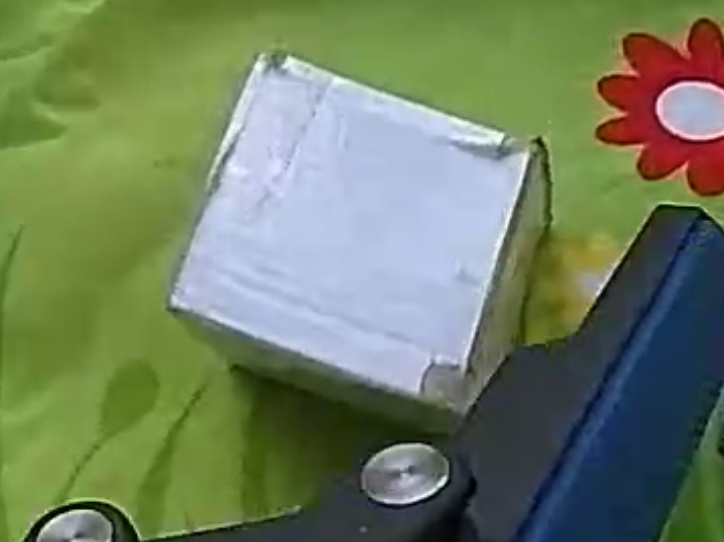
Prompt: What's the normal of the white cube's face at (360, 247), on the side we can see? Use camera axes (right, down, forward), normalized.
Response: (-0.20, -0.27, -0.94)

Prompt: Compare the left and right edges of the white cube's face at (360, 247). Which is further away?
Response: left

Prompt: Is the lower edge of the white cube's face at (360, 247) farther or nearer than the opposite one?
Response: nearer

